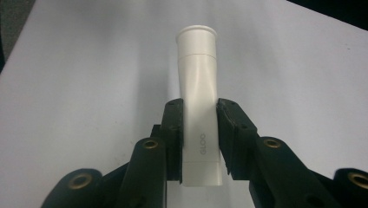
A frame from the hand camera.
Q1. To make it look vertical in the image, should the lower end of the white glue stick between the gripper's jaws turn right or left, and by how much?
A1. turn it left by 3°

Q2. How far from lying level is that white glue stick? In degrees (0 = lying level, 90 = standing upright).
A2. 8°

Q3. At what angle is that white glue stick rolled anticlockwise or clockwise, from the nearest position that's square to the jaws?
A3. anticlockwise by 2°

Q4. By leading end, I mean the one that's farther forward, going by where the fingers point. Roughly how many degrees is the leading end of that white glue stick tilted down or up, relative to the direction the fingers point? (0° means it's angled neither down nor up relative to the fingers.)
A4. up by 56°

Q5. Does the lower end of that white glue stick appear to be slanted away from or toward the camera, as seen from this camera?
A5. toward

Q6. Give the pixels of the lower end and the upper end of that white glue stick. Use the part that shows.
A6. (202, 185) and (194, 25)

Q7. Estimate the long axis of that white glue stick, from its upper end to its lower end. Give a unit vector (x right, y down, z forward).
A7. x=0.02, y=0.96, z=-0.28

